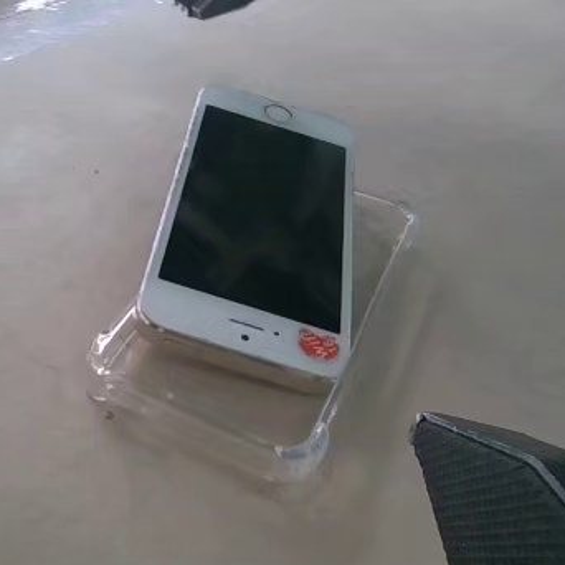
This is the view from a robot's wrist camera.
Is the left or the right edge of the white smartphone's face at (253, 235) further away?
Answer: The right edge
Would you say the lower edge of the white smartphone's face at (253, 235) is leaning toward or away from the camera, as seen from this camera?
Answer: Toward the camera
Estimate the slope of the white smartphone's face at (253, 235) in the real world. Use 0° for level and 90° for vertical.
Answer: 9°
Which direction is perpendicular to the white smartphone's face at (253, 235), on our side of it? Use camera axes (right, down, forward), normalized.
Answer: x=0.31, y=-0.66, z=-0.68
